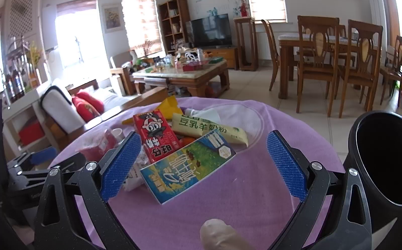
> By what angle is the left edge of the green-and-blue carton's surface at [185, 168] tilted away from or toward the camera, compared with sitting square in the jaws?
toward the camera by 11 degrees
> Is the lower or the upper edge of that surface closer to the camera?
the lower edge
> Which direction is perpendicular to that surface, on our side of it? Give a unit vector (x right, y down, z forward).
(0.19, -0.47, -0.86)
